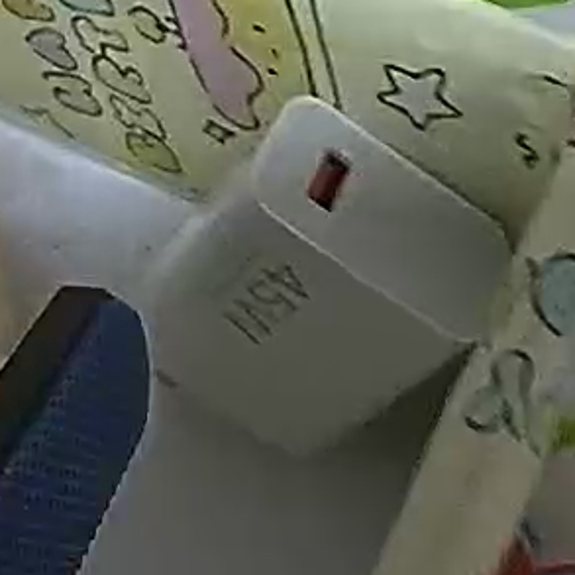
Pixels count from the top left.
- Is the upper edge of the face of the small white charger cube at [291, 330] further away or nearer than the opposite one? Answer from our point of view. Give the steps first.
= Normal (right, down, forward): [-0.32, 0.70, -0.63]
Result: nearer
